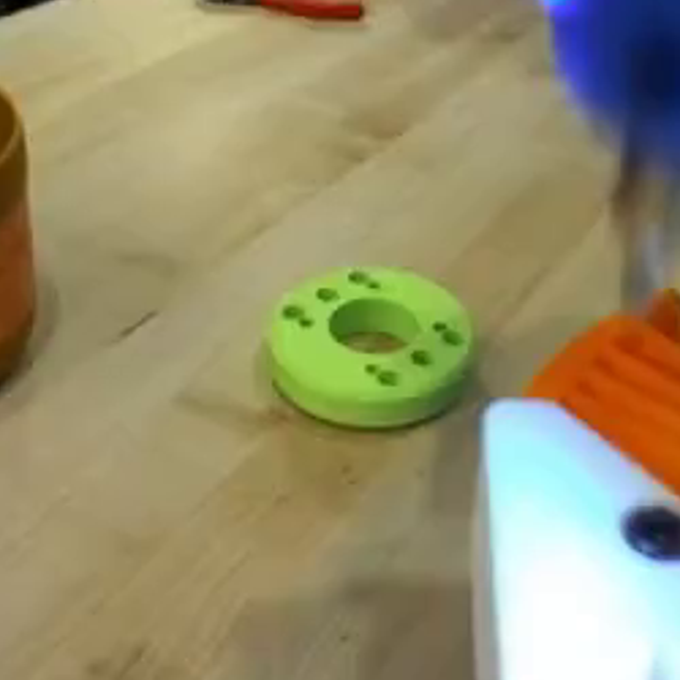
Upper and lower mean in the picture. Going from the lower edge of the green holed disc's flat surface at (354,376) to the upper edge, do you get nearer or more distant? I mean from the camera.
more distant
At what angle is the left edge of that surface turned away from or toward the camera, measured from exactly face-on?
2 degrees toward
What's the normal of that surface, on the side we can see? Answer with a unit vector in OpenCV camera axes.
[0.02, -0.76, -0.65]
